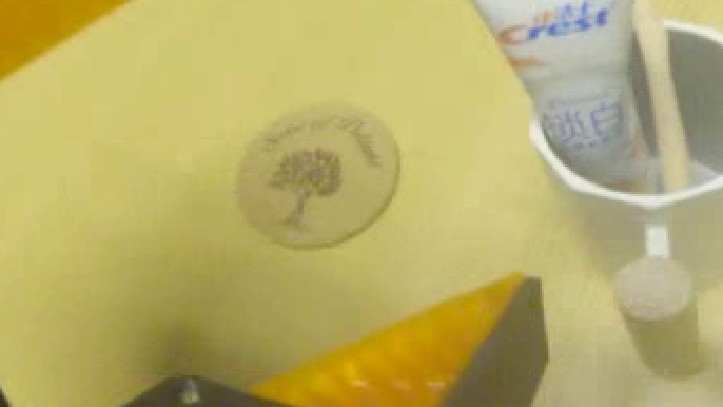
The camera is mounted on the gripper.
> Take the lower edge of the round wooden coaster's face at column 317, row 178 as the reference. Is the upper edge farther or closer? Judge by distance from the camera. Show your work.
Normal (right, down, forward): (-0.37, -0.48, -0.80)
Result: farther
